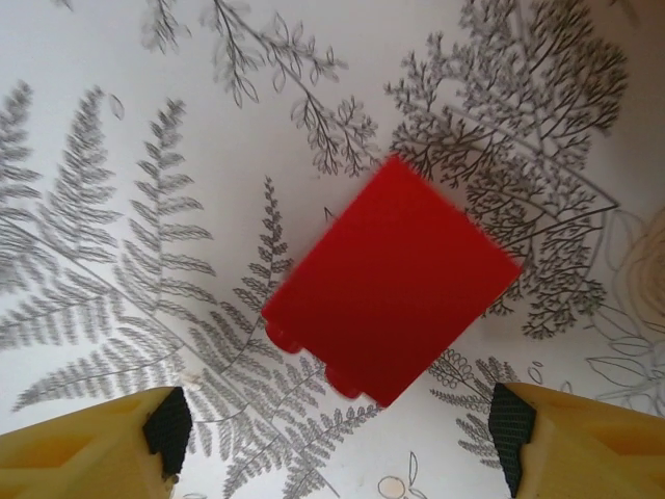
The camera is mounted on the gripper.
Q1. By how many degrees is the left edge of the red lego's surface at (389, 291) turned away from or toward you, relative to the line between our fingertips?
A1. 5° away from me

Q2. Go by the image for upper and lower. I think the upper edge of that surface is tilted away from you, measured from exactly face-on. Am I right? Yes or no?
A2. no

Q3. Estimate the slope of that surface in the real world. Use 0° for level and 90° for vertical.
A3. 4°

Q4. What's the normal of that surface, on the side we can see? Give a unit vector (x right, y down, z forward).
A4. x=-0.10, y=0.19, z=-0.98

